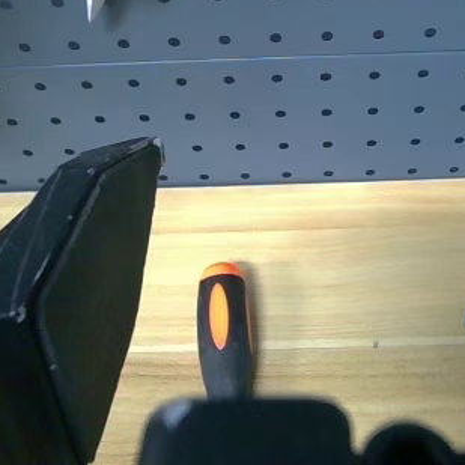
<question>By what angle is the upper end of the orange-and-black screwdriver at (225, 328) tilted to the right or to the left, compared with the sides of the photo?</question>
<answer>To the left by 4°</answer>
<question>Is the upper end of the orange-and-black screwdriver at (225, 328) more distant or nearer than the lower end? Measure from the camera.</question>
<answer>More distant</answer>
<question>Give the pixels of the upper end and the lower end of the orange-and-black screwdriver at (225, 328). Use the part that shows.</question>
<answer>(221, 263) and (229, 398)</answer>
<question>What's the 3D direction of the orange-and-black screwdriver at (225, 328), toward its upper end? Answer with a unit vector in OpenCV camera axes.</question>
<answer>[-0.08, -0.89, 0.44]</answer>
